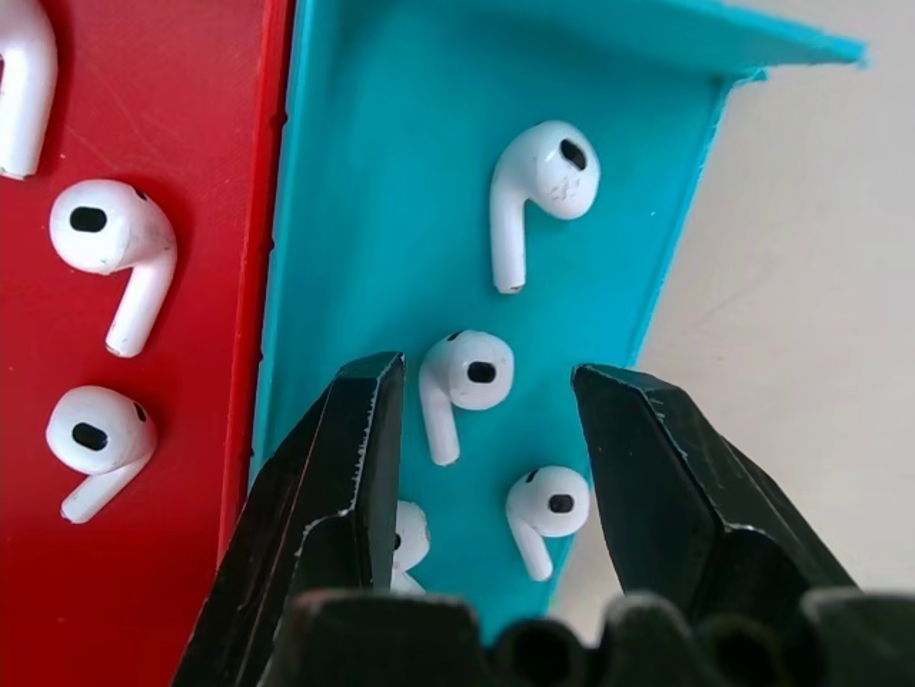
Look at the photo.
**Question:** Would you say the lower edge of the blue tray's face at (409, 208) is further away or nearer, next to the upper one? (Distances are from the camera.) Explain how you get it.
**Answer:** Normal (right, down, forward): x=0.17, y=0.37, z=-0.91
Result: further away

